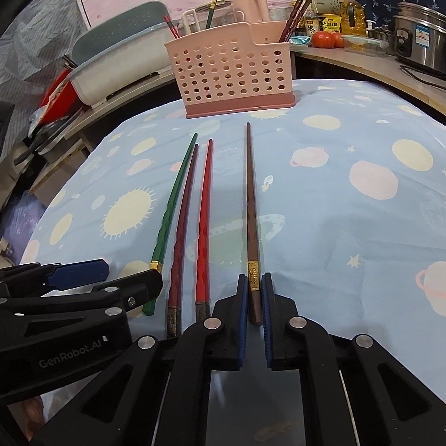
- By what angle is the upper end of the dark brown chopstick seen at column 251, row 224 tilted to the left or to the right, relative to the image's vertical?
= left by 2 deg
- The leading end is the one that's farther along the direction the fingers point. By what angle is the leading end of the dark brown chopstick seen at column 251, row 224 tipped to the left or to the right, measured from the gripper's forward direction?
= left by 3 deg
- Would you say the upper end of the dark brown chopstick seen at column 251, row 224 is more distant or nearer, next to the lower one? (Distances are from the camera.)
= more distant
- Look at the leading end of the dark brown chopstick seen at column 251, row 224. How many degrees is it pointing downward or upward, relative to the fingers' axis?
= up by 36 deg
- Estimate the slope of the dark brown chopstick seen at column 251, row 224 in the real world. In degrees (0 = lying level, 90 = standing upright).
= 1 deg
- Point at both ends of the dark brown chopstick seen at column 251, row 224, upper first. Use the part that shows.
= column 248, row 122 and column 256, row 325
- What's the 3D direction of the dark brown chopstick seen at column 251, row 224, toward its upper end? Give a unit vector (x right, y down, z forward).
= x=0.06, y=-0.76, z=0.65
